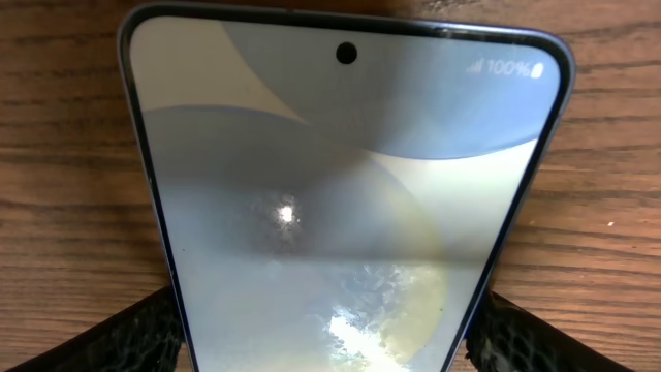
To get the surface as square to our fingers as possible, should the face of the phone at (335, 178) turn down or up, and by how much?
Turn it 3 degrees up
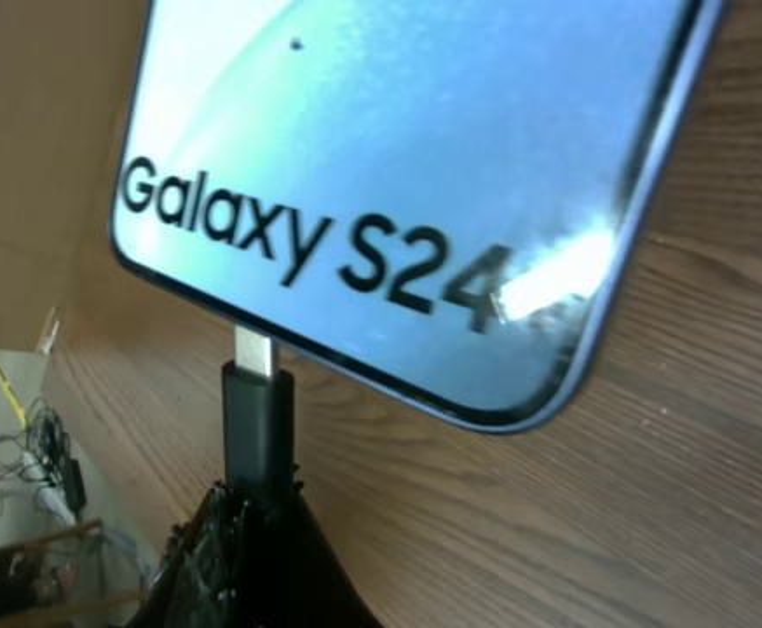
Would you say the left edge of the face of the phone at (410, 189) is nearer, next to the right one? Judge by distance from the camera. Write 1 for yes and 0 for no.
0
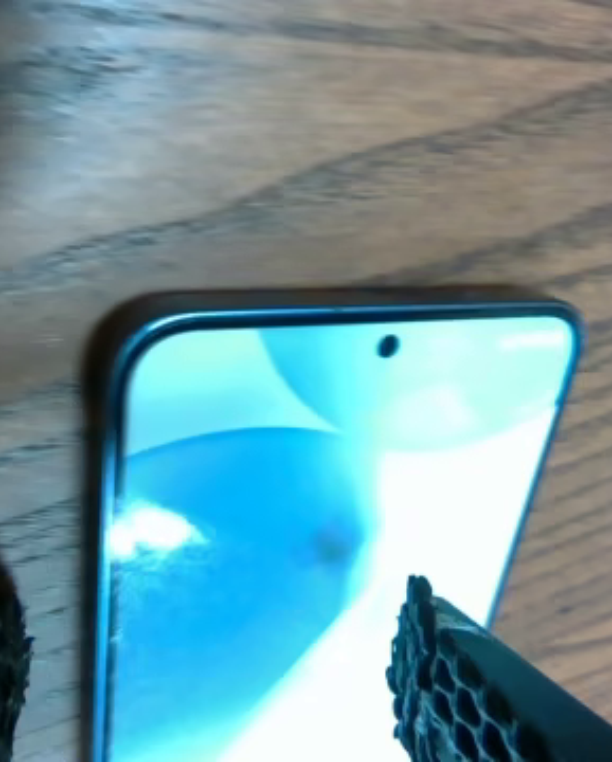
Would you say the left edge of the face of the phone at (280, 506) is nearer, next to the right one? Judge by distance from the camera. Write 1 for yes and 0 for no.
1
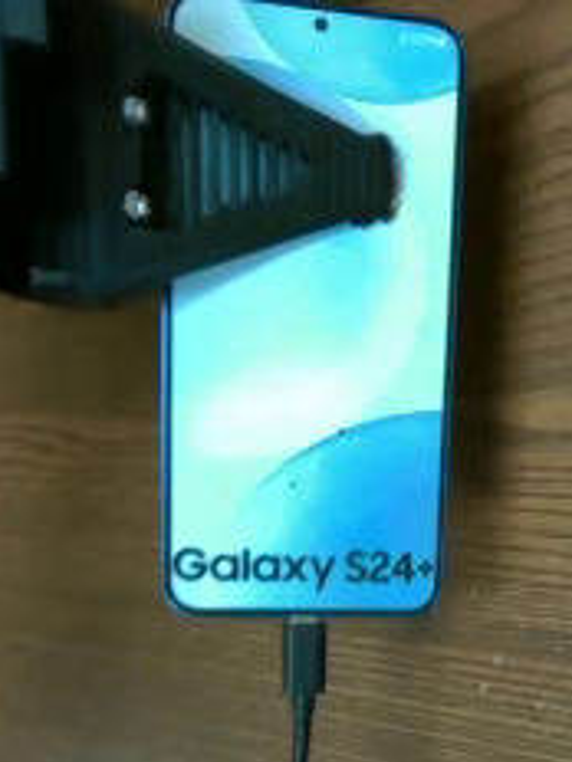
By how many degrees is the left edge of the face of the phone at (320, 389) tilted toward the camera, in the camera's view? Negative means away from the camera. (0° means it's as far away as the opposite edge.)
2
